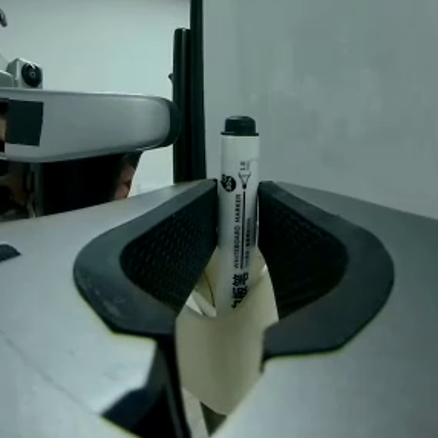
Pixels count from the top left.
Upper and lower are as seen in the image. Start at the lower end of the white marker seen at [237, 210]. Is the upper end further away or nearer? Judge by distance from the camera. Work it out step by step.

Ends: upper [242, 117]; lower [230, 314]
Axis, lower to upper (right, down, forward): [0.04, -0.88, -0.48]
Result: Nearer.

